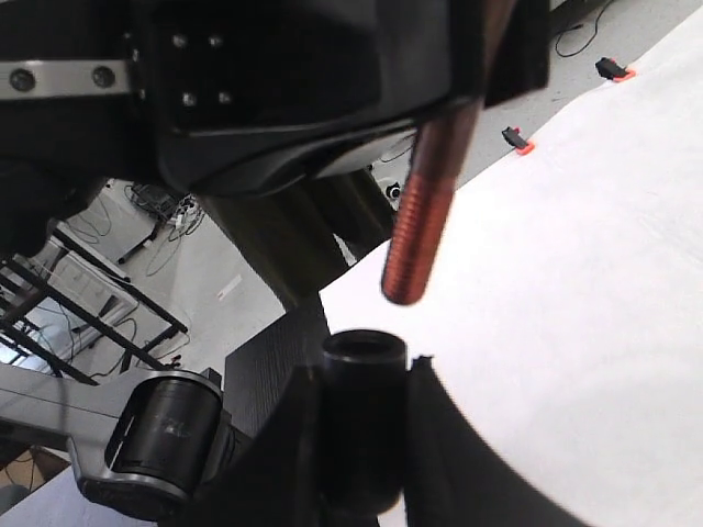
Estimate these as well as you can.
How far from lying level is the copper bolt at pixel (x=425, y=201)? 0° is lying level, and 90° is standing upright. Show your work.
Ends: upper (x=454, y=94); lower (x=399, y=304)
Axis, lower to upper (right, down, forward): (0.12, -0.73, -0.67)
Up: (-0.59, -0.63, -0.51)
Result: 47 degrees
